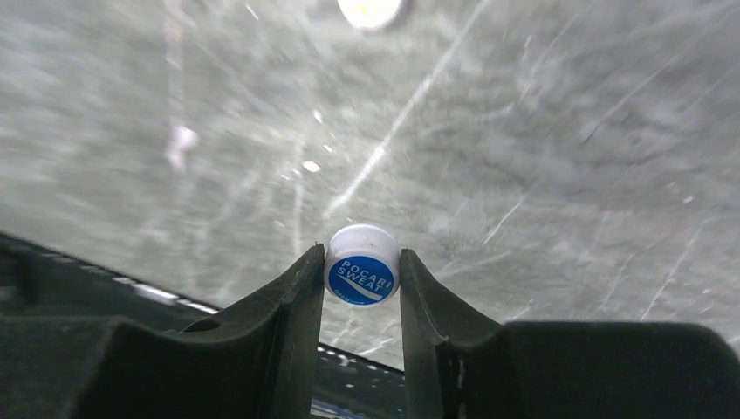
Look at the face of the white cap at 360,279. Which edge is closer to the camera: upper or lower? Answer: the upper edge
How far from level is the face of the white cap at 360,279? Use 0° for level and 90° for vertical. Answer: 10°
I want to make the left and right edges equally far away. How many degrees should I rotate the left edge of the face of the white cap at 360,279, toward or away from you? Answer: turn it 6° toward me
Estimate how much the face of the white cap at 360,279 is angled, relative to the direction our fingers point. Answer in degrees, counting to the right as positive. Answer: -3
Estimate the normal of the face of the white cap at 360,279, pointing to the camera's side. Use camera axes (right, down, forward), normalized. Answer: x=-0.07, y=0.41, z=-0.91
